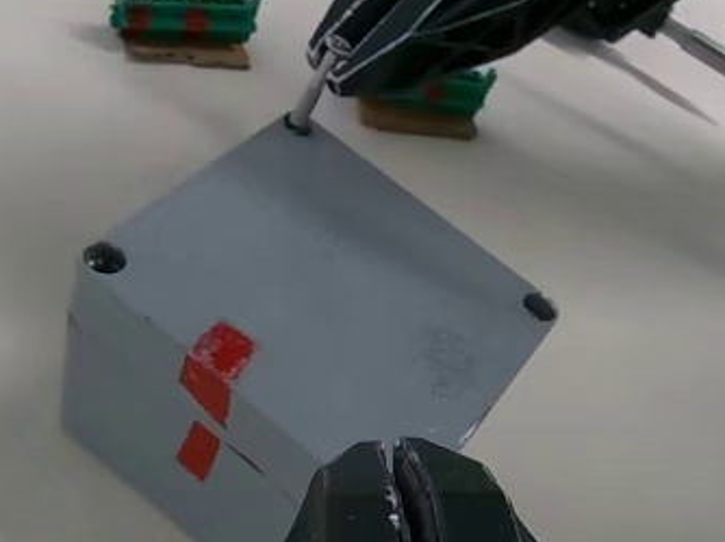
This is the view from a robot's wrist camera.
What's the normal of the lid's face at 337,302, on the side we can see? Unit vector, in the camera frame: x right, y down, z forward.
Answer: x=0.36, y=-0.63, z=-0.69
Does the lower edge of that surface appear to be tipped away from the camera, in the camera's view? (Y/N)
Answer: N
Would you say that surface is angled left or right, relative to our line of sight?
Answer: right
